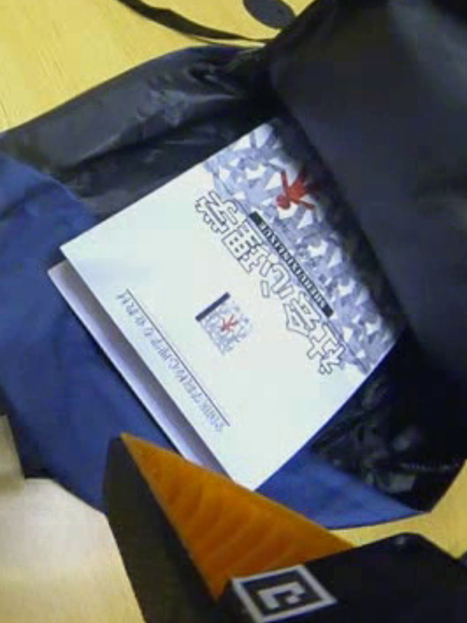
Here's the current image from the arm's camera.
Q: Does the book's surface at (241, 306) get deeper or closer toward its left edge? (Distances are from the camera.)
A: closer
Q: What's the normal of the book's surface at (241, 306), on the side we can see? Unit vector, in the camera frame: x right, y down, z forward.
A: (0.43, -0.20, -0.88)
